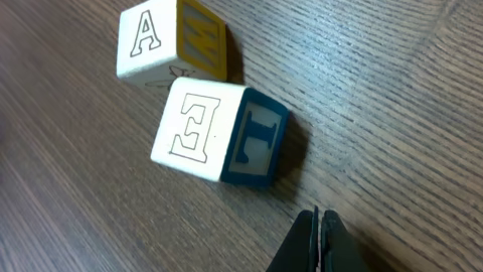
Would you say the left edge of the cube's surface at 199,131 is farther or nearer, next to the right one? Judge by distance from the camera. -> farther
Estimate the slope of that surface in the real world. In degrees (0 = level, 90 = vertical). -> 1 degree
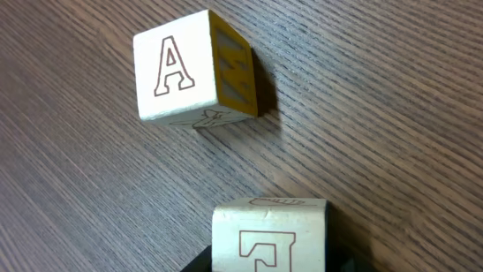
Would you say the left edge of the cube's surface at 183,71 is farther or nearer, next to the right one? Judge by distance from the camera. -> farther
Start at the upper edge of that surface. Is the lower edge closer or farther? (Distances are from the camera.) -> closer
